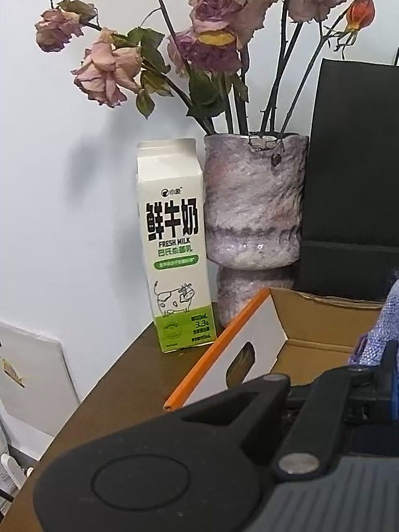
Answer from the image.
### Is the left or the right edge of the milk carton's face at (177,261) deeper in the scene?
right

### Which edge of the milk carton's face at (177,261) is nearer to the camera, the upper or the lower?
upper

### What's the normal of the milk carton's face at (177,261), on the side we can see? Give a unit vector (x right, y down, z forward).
(0.20, 0.30, -0.93)

